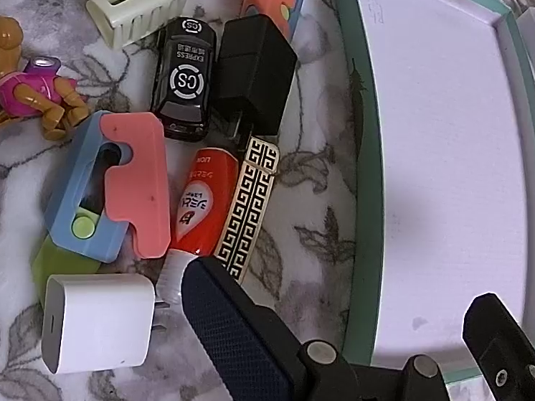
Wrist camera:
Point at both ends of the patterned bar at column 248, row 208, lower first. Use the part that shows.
column 224, row 275 and column 267, row 139
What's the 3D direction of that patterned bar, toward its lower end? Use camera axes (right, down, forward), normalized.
(-0.26, 0.90, -0.34)
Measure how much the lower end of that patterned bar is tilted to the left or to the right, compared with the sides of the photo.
17 degrees to the left
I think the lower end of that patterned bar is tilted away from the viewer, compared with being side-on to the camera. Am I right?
No
